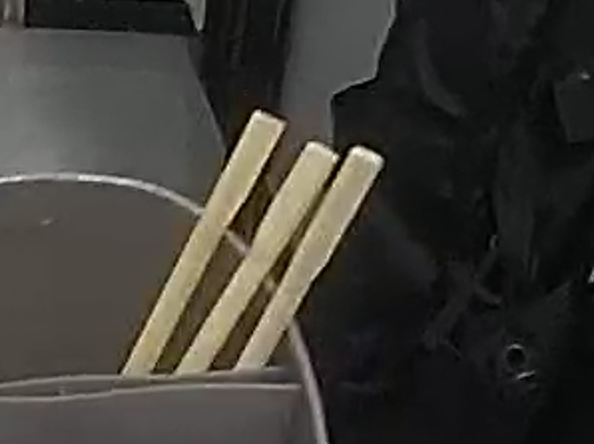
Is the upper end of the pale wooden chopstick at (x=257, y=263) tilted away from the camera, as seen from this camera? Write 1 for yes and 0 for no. 0
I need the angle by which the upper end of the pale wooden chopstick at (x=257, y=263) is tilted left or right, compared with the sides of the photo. Right by 31 degrees
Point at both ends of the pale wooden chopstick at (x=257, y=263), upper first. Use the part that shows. (x=328, y=146) and (x=187, y=379)
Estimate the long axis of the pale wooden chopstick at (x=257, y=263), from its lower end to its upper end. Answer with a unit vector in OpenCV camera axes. [0.50, -0.83, -0.25]
